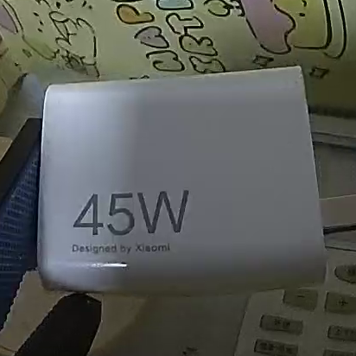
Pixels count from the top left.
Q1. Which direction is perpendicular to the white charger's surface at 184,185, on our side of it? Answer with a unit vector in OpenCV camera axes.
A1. (-0.13, -0.24, -0.96)

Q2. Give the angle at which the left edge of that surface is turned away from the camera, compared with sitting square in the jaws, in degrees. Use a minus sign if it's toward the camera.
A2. 4

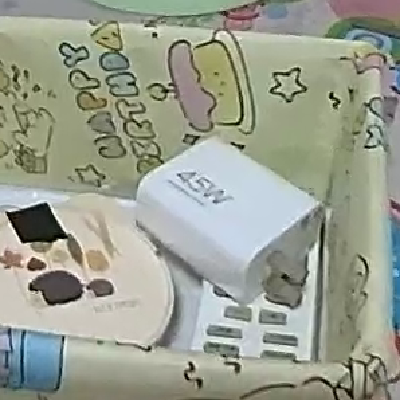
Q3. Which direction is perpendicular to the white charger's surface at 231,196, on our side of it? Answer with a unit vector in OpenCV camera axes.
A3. (0.05, -0.71, -0.70)

